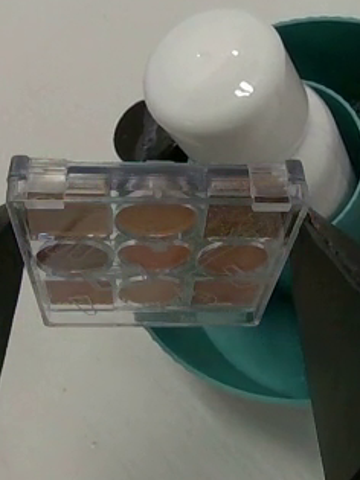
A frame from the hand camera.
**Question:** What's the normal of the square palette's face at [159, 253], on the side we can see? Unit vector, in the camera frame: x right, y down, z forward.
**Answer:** (0.00, 0.83, -0.56)

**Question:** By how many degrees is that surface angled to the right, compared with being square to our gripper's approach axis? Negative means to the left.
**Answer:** 1

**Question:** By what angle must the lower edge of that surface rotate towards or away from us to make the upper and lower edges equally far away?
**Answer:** turn it 57 deg towards us

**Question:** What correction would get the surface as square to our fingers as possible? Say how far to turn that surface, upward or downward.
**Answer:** turn it 3 deg down

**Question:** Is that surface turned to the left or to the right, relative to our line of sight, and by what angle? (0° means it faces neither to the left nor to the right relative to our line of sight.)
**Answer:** 2 deg left

